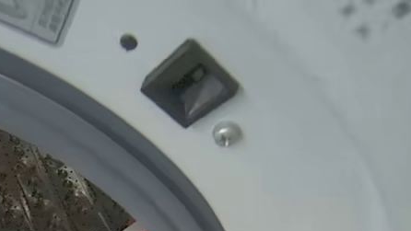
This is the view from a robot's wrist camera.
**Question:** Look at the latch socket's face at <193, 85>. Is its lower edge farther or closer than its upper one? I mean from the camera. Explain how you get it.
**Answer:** Normal (right, down, forward): (-0.17, 0.70, -0.69)
Result: Farther.

